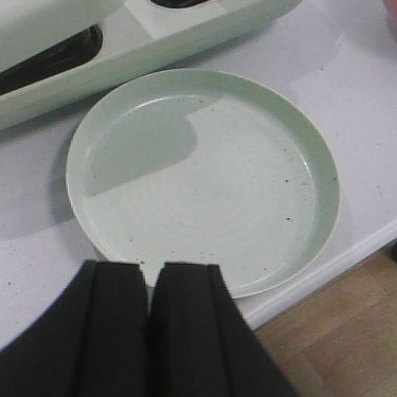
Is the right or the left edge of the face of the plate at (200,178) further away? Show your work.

Normal (right, down, forward): [0.14, -0.51, -0.85]
Result: the right edge

